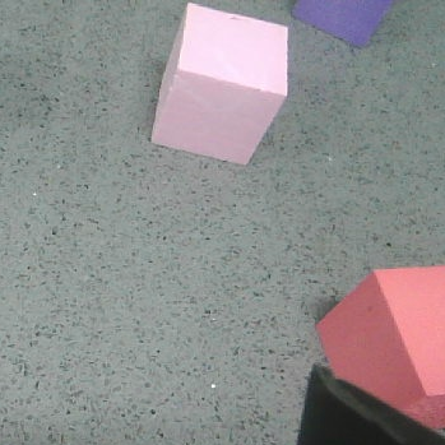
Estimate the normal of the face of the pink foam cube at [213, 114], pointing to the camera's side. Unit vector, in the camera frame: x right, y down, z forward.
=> [-0.07, 0.77, -0.63]
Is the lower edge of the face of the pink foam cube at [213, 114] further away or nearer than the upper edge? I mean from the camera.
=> further away
